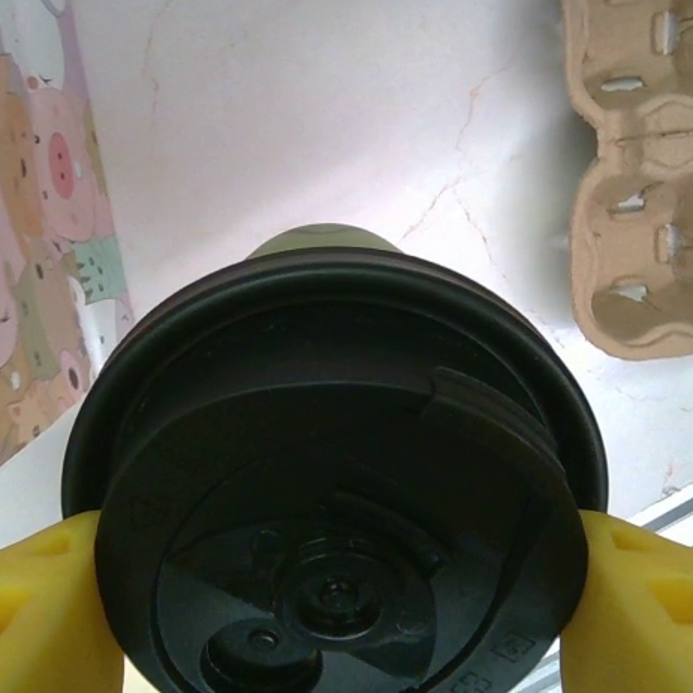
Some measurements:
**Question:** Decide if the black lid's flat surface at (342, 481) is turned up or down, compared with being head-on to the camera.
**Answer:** Down.

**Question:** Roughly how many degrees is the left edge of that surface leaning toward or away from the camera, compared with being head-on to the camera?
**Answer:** 2 degrees toward the camera.

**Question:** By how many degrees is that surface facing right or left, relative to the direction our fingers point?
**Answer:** 1 degree right.

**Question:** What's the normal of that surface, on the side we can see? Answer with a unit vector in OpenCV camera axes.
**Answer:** (0.03, 0.39, -0.92)

